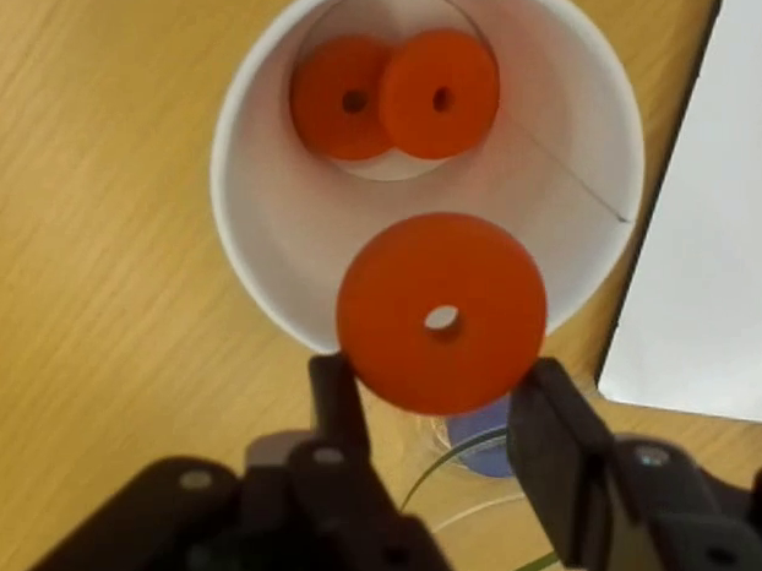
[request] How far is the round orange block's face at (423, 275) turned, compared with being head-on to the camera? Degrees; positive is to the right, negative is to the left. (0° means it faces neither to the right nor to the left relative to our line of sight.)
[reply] 7
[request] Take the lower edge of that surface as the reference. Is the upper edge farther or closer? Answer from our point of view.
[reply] Closer
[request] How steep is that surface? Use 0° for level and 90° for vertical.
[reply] 14°
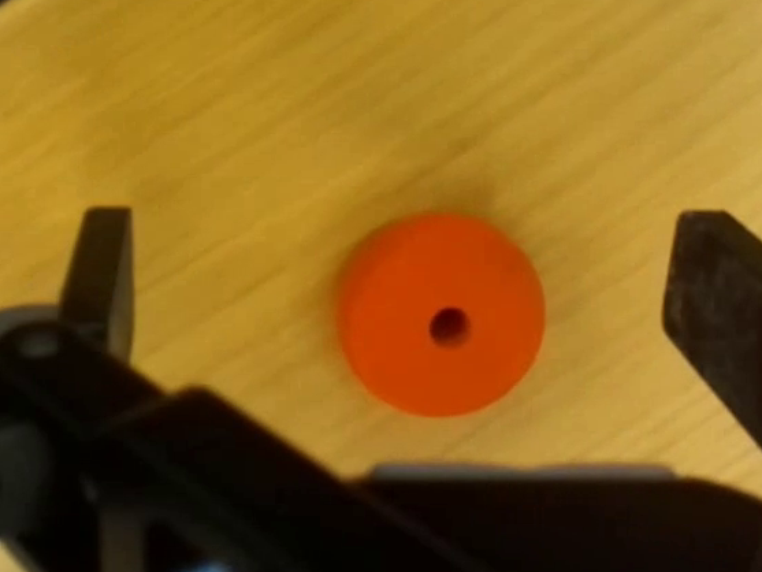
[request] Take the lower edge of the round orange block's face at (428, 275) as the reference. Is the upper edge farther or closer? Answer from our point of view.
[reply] Closer
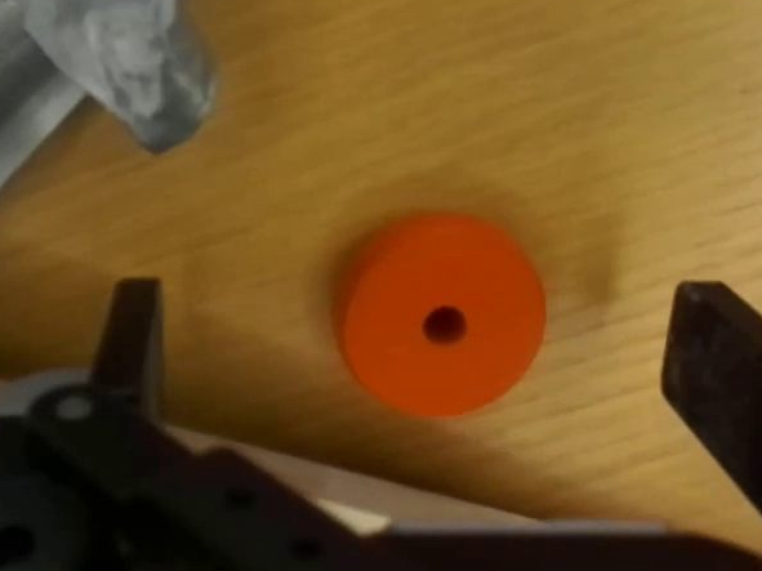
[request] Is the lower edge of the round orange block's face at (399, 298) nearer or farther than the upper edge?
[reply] Farther
